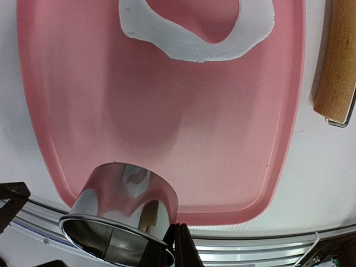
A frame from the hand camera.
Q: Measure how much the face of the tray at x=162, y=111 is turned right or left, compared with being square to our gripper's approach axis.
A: Left by 3 degrees
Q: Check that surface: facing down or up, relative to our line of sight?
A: Down
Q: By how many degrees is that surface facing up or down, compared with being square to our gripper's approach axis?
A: Up by 1 degree
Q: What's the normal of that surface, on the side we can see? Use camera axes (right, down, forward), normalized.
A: x=-0.04, y=0.42, z=-0.91
